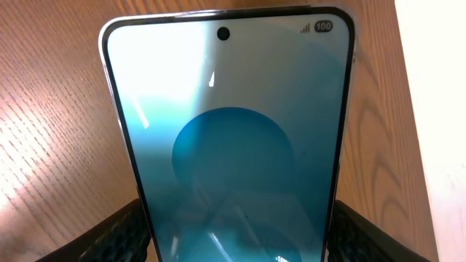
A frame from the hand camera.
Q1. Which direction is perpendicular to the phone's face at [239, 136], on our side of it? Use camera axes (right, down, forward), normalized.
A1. (-0.04, 0.36, -0.93)

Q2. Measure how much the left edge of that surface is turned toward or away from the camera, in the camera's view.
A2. 1° away

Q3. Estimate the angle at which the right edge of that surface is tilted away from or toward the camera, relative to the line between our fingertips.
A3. 2° toward

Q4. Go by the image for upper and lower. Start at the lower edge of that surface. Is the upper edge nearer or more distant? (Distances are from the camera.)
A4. nearer

